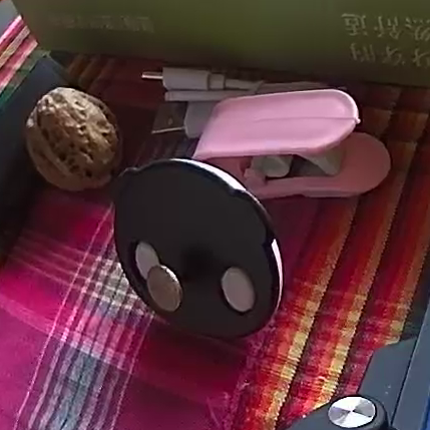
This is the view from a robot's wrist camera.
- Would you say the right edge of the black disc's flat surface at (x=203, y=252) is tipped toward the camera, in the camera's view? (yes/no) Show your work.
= Normal (right, down, forward): (-0.56, 0.29, -0.78)
Result: yes
